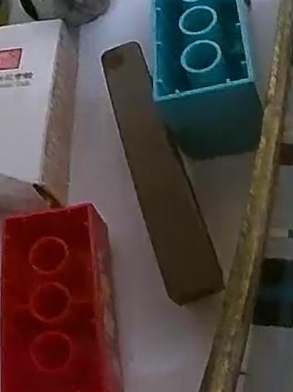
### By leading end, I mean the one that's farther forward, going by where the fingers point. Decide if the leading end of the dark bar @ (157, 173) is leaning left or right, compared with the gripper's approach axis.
left

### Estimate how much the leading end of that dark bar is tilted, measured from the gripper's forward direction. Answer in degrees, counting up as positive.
28

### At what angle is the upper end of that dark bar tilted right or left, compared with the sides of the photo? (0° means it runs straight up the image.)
left by 19°

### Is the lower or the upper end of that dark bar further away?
the upper end

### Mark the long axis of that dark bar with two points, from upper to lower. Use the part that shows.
(115, 46) and (201, 299)

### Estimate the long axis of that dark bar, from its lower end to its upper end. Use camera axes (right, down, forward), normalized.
x=-0.27, y=-0.85, z=0.45

